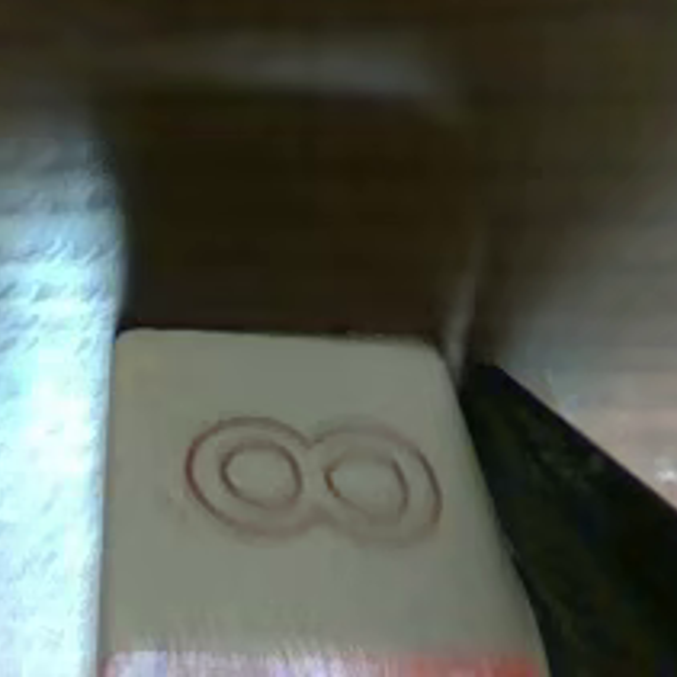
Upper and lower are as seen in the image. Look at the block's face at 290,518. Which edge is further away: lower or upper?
upper
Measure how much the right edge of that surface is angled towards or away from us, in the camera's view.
8° away
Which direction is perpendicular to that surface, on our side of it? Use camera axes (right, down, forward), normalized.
x=0.12, y=-0.77, z=-0.63
